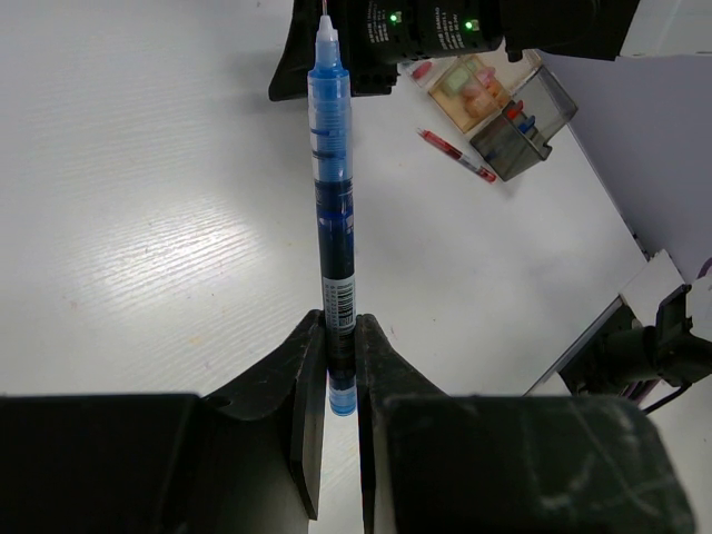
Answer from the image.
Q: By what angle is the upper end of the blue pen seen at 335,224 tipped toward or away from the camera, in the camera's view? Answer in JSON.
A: {"direction": "toward", "degrees": 28}
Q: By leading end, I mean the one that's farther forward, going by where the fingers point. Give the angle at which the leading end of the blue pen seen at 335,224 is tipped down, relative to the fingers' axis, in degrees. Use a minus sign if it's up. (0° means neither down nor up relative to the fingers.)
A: -69
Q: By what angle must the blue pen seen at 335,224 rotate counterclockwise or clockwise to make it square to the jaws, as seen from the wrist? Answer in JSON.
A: {"turn": "clockwise", "degrees": 1}
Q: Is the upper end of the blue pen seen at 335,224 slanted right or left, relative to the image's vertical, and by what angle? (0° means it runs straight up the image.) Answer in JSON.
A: {"direction": "left", "degrees": 3}
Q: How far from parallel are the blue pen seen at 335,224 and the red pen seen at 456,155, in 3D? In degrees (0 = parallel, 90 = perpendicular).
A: 57 deg.
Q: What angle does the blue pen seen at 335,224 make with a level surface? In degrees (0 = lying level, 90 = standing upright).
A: 42 deg.
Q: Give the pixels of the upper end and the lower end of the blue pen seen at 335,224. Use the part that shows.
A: 325,15 and 345,415
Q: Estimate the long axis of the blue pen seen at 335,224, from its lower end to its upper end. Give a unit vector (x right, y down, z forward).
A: (-0.02, -0.88, -0.48)
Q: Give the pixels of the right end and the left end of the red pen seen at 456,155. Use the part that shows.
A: 495,181 and 418,129
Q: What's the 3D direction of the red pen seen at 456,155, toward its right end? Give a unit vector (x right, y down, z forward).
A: (0.84, 0.43, 0.32)
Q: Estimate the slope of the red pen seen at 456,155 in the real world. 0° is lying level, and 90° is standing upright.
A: 0 deg.
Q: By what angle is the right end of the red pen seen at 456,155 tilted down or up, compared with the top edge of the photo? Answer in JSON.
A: {"direction": "down", "degrees": 34}
